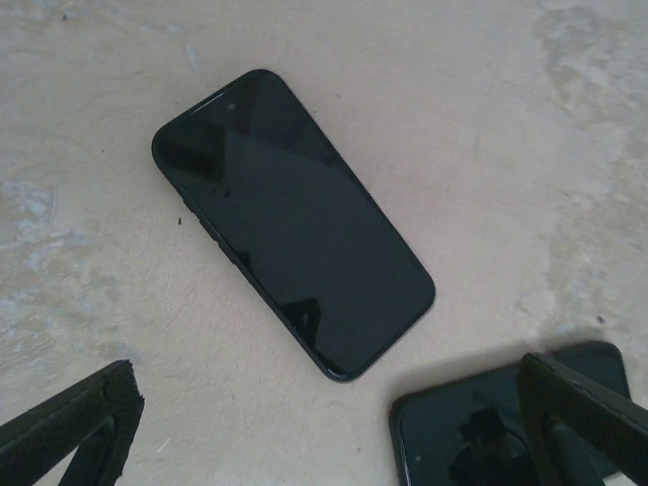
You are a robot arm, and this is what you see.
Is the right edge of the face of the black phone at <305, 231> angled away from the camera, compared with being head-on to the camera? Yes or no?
yes
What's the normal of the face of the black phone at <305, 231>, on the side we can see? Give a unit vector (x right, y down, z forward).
(0.25, -0.08, -0.97)
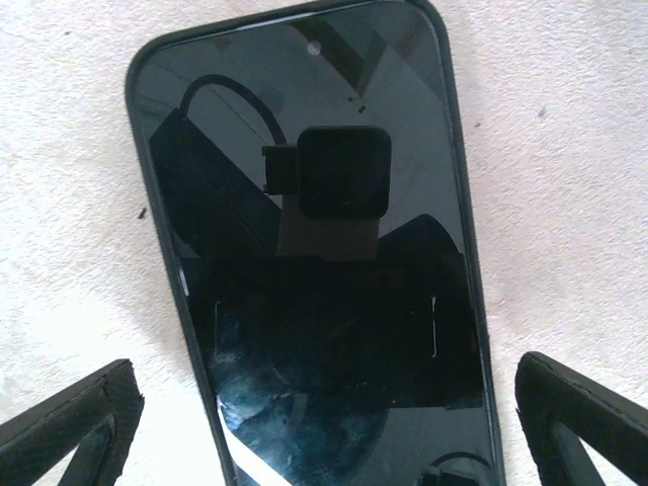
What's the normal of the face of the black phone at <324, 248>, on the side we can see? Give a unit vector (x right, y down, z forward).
(0.02, 0.13, -0.99)
